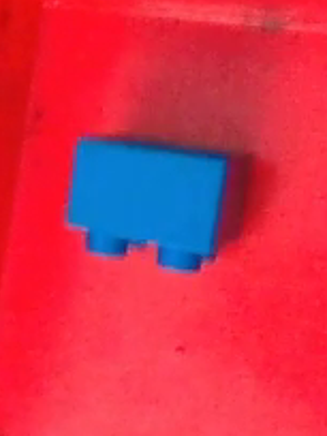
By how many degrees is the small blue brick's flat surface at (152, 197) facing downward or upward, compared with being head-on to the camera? down by 2 degrees
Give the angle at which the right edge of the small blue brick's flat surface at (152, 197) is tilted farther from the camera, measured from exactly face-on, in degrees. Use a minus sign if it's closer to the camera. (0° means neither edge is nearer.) -13
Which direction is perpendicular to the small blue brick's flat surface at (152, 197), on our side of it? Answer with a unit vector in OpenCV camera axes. x=-0.22, y=0.05, z=-0.98
